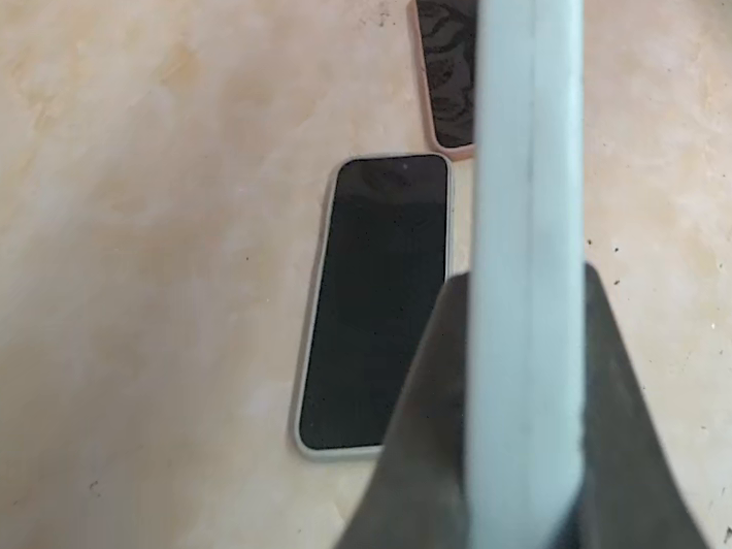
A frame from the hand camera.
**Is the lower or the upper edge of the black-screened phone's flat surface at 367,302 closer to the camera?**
lower

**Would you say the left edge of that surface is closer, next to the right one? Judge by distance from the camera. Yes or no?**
no

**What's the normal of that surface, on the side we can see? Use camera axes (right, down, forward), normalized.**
(-0.20, -0.44, -0.88)

